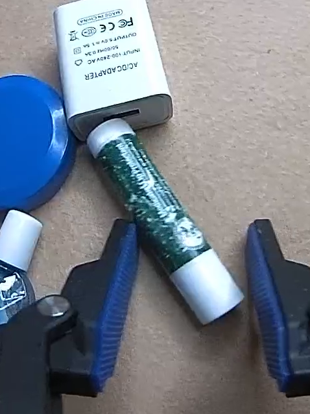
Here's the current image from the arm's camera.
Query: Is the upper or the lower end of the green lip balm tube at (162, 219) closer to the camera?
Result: Lower.
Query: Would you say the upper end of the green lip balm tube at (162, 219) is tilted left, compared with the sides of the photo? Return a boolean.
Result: True
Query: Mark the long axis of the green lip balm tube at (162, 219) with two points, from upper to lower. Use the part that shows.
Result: (100, 124) and (227, 312)
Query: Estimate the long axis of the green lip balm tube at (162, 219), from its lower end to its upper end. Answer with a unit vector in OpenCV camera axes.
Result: (-0.54, -0.81, 0.21)
